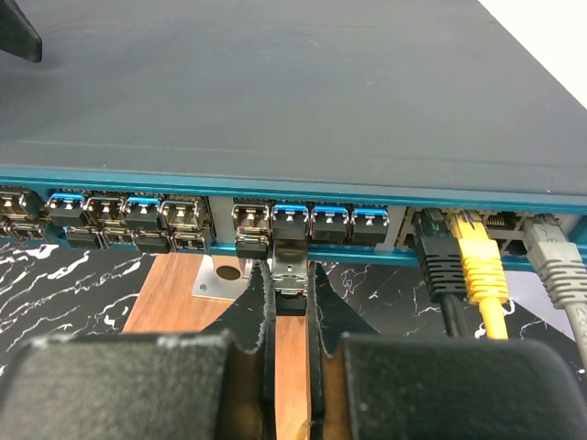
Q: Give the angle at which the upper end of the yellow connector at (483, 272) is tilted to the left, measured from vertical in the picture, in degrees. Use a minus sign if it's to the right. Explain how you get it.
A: Ends: upper (467, 210); lower (499, 339)
Result: 14
